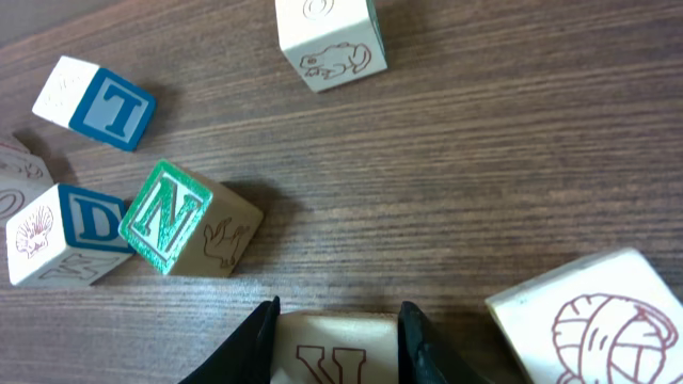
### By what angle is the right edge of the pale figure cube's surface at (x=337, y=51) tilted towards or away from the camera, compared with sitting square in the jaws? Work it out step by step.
Normal (right, down, forward): [0.13, 0.94, -0.31]
Line between the fingertips: [1.00, 0.01, 0.00]
Result: away from the camera by 8°

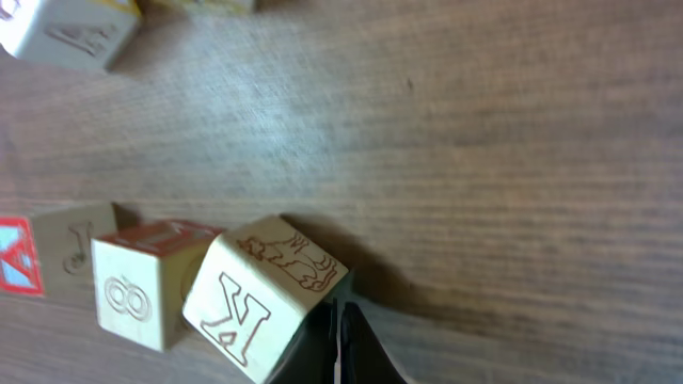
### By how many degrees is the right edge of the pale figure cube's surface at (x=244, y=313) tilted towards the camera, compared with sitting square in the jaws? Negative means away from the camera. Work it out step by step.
Normal (right, down, forward): [-0.36, 0.09, -0.93]
Line between the fingertips: [1.00, 0.01, 0.00]
Result: 21

